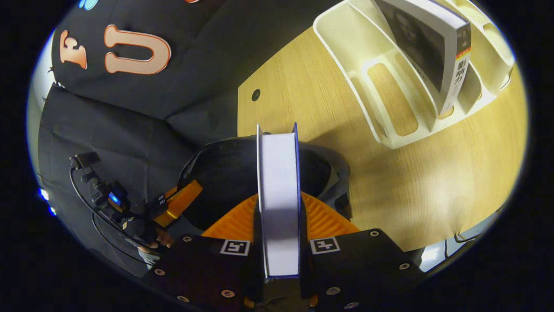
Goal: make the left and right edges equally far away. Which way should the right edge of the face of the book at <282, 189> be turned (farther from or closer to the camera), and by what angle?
turn it closer to the camera by 3 deg
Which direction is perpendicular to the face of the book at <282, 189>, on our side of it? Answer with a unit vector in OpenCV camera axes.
x=0.01, y=-0.22, z=-0.98
